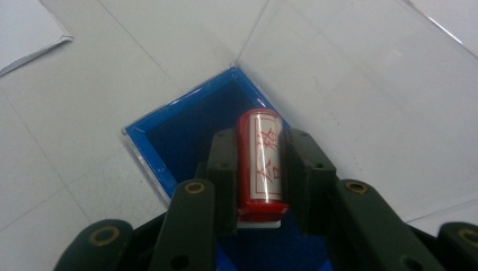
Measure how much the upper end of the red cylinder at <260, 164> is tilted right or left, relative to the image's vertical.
1 degree left
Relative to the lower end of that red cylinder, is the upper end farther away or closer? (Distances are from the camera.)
farther away
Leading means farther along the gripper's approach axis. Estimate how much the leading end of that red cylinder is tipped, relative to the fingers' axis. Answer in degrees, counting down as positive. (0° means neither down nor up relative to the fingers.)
-51
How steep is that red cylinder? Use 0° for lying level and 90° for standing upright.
0 degrees
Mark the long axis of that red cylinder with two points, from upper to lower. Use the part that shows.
<259, 109> and <261, 222>
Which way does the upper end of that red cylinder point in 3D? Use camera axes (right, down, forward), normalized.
(0.02, -0.93, 0.36)
